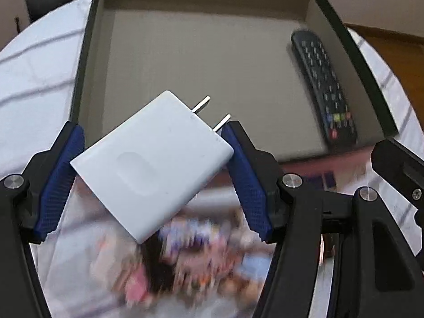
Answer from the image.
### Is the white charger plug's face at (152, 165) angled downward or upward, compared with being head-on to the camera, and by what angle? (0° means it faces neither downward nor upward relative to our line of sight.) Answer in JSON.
{"direction": "up", "degrees": 15}

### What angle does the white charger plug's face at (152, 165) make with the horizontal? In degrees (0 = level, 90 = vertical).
5 degrees

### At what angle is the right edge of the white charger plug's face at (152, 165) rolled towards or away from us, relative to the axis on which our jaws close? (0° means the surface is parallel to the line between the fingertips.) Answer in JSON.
{"direction": "none", "degrees": 0}

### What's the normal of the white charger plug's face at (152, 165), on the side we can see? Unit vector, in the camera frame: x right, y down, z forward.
x=0.21, y=-0.28, z=-0.94

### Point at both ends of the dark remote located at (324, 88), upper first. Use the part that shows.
(300, 28) and (344, 149)

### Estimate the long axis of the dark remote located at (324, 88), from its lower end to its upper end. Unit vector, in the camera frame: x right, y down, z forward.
x=-0.12, y=-0.95, z=0.28

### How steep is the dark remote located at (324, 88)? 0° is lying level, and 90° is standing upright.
3 degrees

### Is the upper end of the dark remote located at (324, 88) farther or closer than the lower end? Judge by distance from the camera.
farther

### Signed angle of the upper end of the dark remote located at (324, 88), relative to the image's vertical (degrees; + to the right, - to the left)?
-20

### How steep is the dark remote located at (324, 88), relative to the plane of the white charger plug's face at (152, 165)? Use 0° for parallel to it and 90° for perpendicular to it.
1 degree

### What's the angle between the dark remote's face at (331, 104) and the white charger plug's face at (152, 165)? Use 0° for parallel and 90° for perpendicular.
2 degrees

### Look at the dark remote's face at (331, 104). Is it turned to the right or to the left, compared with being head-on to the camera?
right

